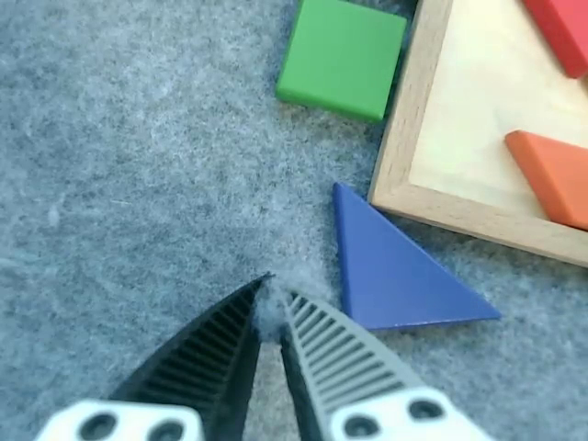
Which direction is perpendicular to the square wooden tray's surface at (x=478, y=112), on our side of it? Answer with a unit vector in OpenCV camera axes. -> [0.01, -0.09, -1.00]
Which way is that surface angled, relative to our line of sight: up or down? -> up
